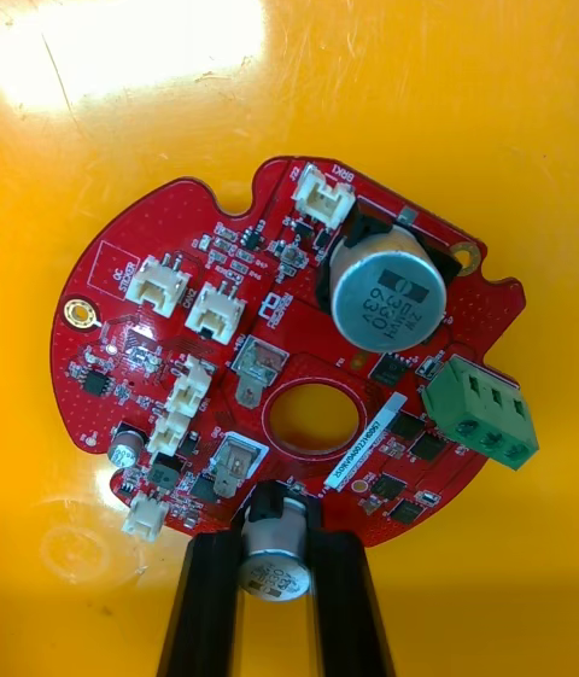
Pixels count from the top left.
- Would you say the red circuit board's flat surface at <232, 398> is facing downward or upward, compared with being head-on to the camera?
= down
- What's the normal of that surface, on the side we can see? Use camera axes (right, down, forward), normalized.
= [0.02, 0.43, -0.90]
